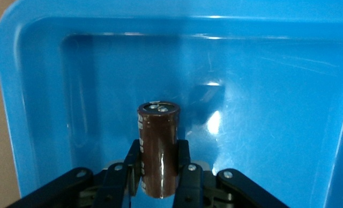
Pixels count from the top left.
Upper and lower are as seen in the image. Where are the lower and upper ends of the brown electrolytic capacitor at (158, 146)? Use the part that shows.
(160, 198) and (156, 101)
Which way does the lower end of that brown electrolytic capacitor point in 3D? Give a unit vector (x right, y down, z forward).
[0.03, 0.97, 0.24]
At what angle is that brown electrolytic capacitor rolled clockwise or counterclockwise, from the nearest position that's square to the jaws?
1 deg counterclockwise
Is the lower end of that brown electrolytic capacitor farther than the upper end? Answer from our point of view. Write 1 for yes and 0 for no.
1
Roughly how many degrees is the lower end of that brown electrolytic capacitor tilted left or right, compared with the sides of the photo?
2 deg right
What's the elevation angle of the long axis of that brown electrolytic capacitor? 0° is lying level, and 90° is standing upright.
5 deg
